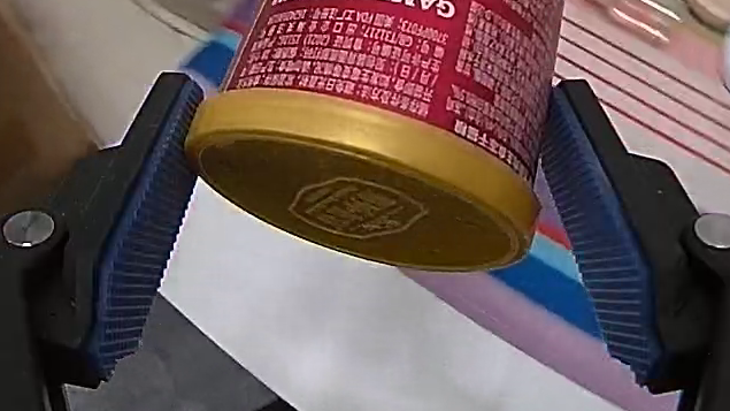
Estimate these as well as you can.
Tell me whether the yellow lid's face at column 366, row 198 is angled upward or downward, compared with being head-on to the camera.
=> down
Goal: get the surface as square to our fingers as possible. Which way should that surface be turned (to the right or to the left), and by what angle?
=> turn it right by 18 degrees
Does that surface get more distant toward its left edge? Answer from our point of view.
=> yes
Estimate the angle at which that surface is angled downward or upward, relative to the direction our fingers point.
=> down by 32 degrees
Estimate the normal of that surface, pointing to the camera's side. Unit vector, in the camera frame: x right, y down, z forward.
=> [-0.26, 0.91, -0.32]
